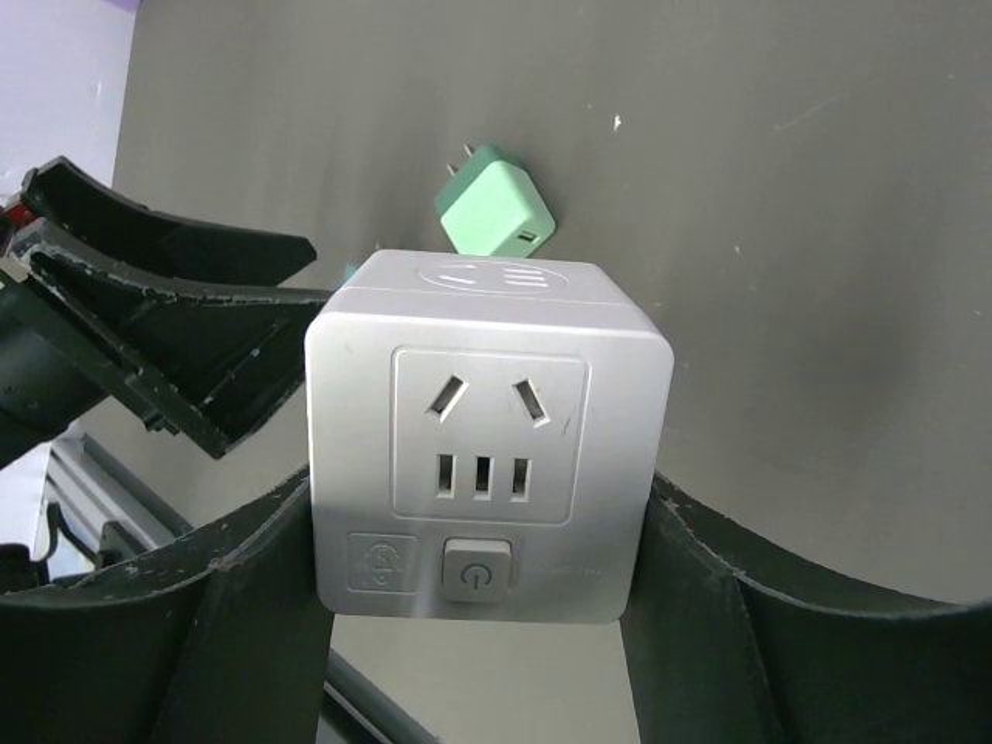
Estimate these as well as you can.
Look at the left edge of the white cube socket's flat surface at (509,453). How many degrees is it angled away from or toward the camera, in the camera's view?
Toward the camera by 1°
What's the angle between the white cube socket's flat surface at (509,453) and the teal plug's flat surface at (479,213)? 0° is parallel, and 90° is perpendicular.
40°
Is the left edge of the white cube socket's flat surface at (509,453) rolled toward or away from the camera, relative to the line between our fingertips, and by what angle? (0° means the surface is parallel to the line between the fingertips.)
0°
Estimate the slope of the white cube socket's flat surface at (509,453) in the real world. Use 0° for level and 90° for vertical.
44°
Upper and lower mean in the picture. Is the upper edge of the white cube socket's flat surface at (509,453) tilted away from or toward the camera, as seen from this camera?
Toward the camera
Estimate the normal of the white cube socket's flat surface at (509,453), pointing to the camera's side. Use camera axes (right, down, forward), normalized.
(0.00, 0.31, -0.95)
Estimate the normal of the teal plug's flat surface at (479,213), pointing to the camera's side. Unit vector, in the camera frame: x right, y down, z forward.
(-0.60, 0.01, -0.80)
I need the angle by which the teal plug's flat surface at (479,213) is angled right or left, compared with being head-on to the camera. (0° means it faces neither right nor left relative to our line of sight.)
Left by 39°
